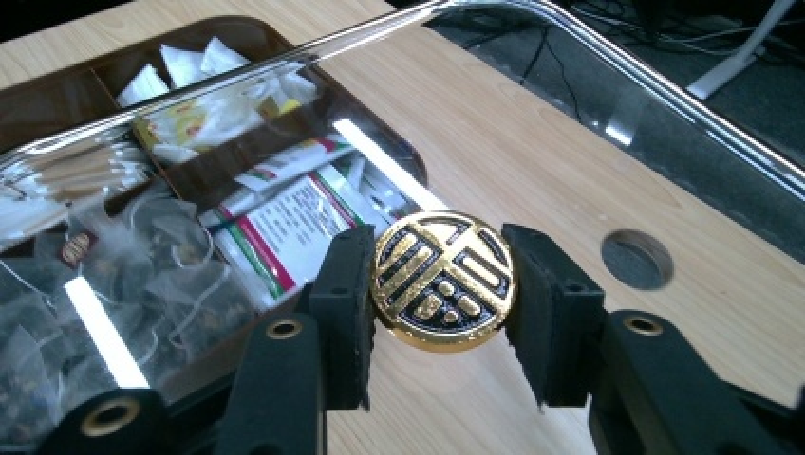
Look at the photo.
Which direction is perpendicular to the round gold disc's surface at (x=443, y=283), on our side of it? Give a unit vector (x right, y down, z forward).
x=-0.08, y=-0.52, z=-0.85

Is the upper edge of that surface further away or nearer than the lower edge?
further away

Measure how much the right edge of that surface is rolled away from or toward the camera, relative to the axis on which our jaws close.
toward by 5°

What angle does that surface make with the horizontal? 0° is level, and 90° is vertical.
7°

